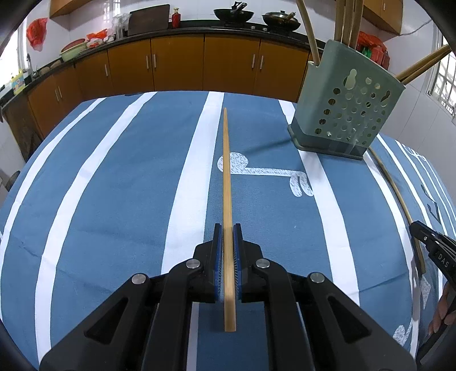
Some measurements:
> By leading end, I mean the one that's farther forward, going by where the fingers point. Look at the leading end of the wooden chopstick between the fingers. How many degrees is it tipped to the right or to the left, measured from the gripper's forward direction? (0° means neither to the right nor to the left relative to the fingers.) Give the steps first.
Ends: upper (225, 107); lower (230, 331)
Axis, lower to upper (right, down, forward): (-0.02, -0.73, 0.69)
Fingers: (-0.01, -0.27, 0.96)
Result: left by 1°
